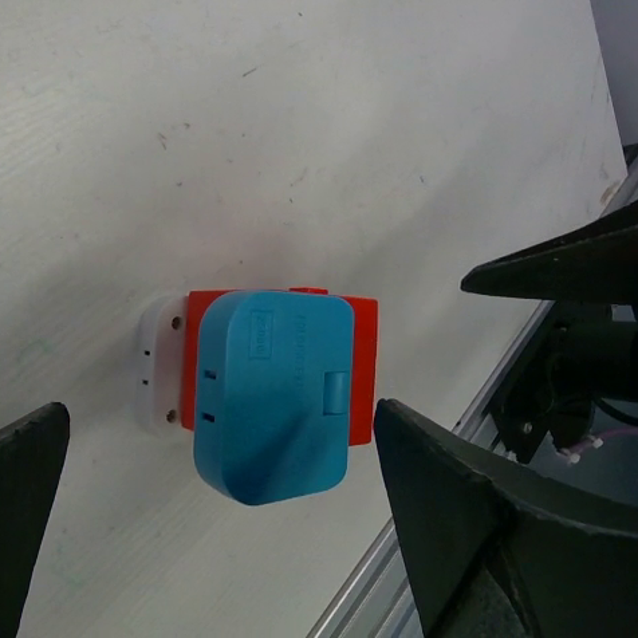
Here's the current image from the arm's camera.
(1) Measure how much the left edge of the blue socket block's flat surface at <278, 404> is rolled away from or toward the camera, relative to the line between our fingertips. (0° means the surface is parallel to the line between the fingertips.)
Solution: 35 degrees toward
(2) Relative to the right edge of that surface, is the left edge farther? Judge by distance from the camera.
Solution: no
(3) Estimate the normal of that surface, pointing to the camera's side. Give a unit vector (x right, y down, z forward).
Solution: (0.69, 0.01, -0.73)
